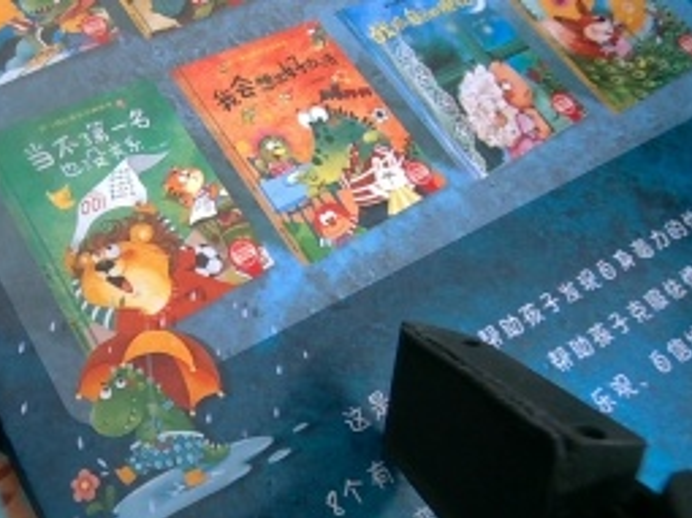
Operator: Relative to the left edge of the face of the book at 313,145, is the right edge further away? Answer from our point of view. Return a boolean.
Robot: True
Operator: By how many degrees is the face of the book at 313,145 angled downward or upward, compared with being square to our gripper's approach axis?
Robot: Up by 38°.
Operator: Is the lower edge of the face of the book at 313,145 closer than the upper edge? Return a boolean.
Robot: True
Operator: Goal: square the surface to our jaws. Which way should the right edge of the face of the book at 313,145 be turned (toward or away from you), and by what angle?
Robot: Turn it toward me by 5°.
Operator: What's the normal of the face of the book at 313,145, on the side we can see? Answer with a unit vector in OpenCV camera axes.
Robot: (0.40, -0.43, -0.81)
